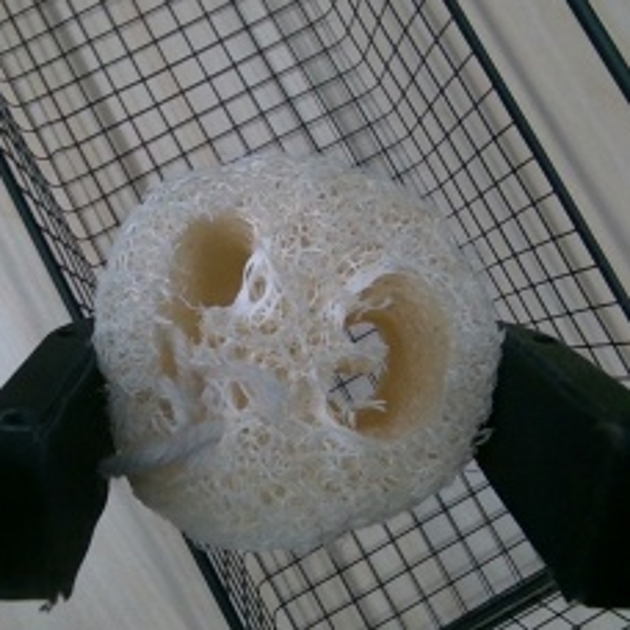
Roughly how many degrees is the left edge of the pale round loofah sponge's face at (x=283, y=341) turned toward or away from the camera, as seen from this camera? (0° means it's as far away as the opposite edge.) 4° toward
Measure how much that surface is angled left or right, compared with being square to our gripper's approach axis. 0°
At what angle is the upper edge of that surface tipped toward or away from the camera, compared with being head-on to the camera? 3° away
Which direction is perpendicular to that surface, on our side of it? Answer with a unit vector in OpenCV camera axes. [0.13, -0.09, -0.99]
